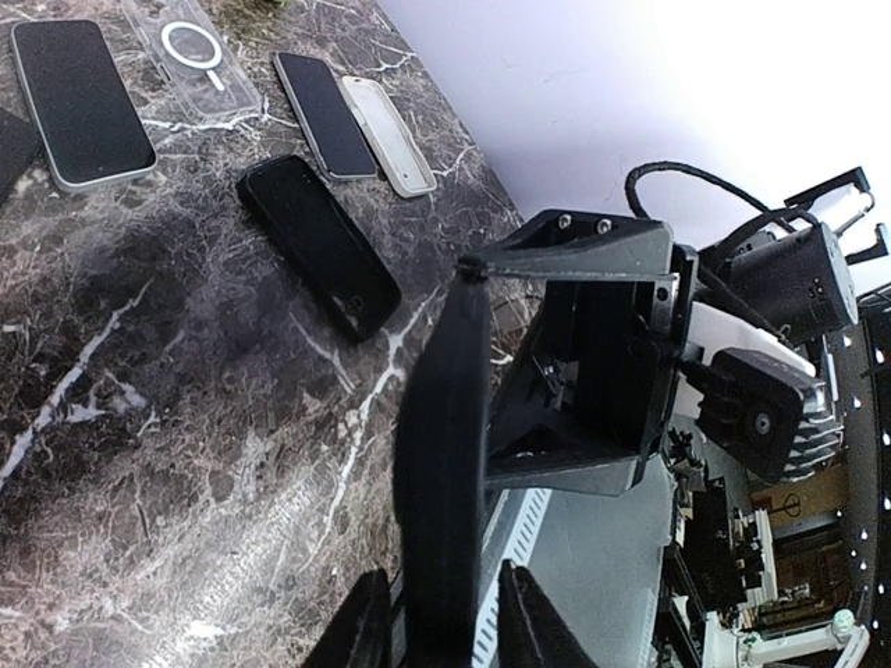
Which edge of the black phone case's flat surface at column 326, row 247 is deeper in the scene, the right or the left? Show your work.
Normal (right, down, forward): [0.76, -0.33, -0.57]
Result: Right.

